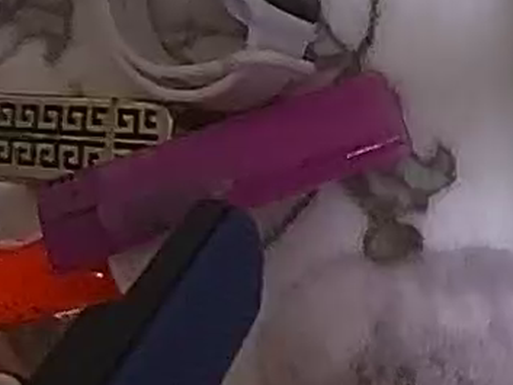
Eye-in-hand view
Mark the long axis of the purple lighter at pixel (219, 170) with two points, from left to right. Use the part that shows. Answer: (39, 233) and (400, 104)
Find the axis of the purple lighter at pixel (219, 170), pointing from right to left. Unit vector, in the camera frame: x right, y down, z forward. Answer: x=-0.93, y=0.35, z=0.09
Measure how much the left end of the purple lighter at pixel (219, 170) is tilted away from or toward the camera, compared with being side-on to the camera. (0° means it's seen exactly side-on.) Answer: away by 7°
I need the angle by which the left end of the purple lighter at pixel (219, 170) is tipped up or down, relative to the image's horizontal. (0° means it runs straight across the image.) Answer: down by 20°
